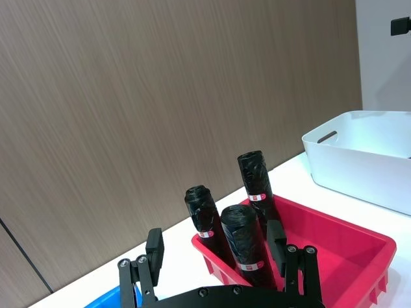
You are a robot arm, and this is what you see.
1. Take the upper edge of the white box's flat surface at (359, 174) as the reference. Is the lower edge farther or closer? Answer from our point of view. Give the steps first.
Normal (right, down, forward): [-0.83, 0.47, -0.31]
Result: farther
